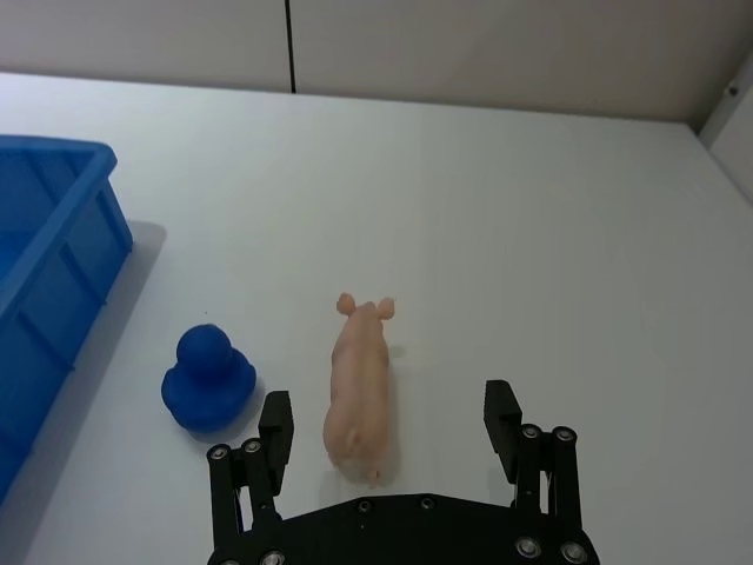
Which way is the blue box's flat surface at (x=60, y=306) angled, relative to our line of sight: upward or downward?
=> down
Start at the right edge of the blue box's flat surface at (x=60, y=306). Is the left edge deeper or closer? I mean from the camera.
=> closer
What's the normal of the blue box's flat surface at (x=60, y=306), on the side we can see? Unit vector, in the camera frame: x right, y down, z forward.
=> (0.99, 0.08, 0.09)
